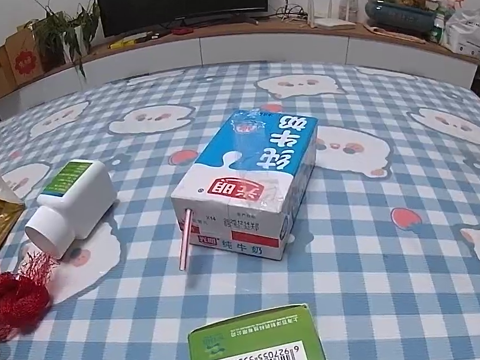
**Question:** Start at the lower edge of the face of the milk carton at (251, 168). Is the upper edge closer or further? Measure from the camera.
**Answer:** Further

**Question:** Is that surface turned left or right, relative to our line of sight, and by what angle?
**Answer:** 8 degrees left

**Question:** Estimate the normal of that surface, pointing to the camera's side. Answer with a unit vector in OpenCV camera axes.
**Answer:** x=-0.11, y=-0.78, z=-0.62

